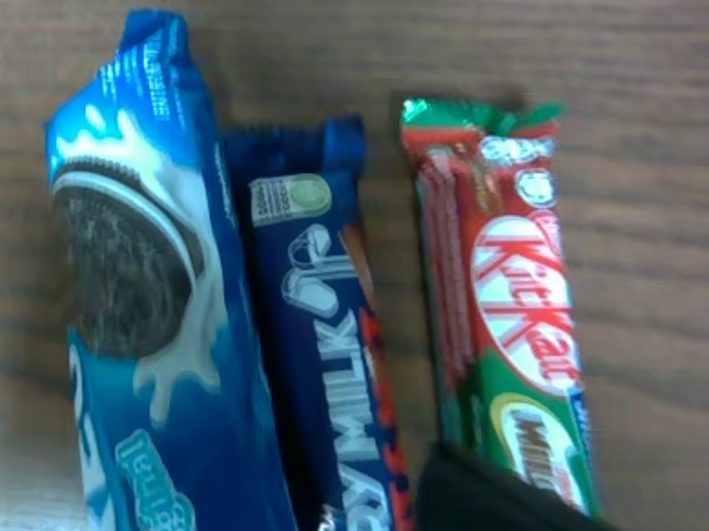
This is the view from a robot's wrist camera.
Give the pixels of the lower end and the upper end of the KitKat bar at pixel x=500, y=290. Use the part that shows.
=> x=527, y=510 and x=474, y=83
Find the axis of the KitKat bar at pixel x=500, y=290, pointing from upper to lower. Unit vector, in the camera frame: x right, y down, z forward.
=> x=0.06, y=0.97, z=-0.25
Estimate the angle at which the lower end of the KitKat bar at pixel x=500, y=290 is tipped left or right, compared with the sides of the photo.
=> Right by 7 degrees
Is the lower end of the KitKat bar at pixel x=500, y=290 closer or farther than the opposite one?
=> Closer
